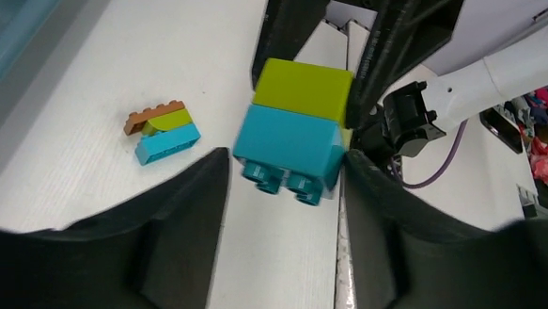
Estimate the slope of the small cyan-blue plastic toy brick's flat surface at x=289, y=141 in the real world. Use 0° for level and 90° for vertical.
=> 45°
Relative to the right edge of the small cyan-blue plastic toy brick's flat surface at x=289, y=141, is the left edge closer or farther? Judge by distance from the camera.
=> Farther
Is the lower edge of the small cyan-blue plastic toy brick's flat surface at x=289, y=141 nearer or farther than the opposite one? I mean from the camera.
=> Nearer
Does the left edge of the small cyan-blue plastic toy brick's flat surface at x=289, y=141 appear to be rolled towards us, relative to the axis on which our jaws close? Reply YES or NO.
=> NO
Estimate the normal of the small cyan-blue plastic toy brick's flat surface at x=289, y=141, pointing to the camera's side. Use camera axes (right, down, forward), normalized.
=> x=-0.25, y=-0.28, z=-0.93
